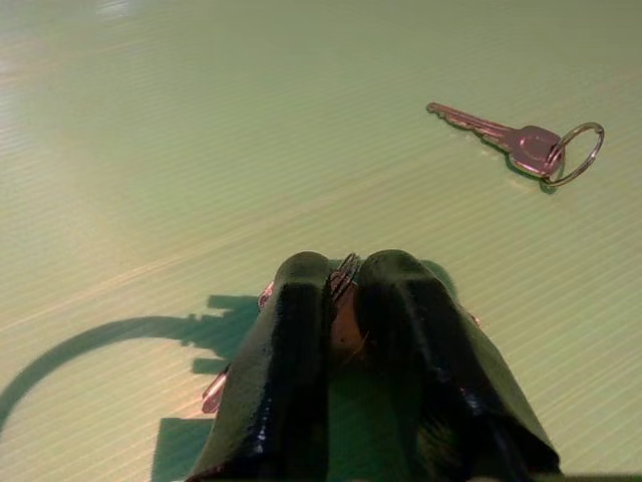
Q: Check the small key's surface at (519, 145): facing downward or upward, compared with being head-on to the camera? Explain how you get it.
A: Normal (right, down, forward): x=0.02, y=-0.53, z=-0.85
Result: Up
